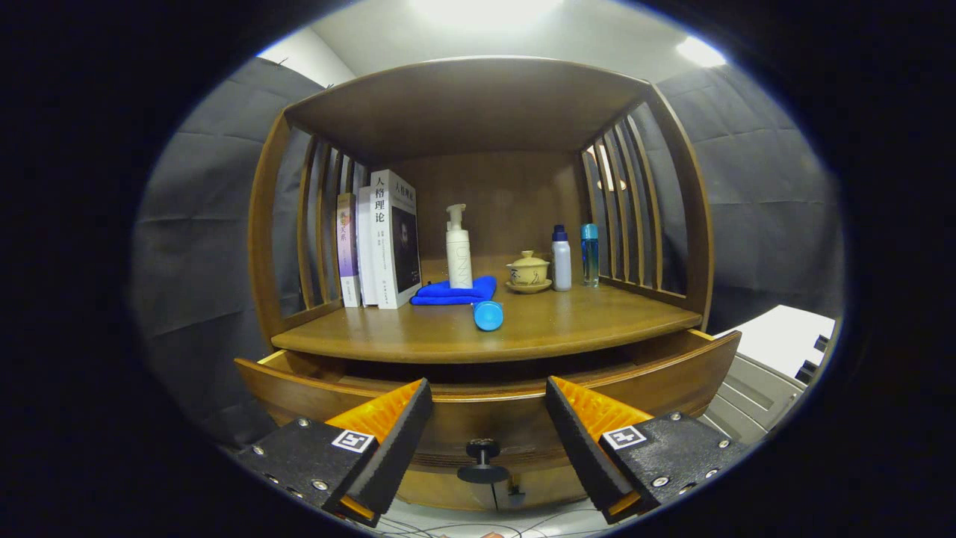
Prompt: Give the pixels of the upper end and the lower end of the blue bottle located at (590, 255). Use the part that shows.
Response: (588, 223) and (591, 286)

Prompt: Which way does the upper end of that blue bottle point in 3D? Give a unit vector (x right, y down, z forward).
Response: [-0.11, -0.98, -0.15]

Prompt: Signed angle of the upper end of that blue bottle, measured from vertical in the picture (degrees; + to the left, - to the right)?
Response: 3

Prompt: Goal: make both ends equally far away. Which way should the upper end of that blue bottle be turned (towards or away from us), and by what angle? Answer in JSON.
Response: {"turn": "away", "degrees": 7}

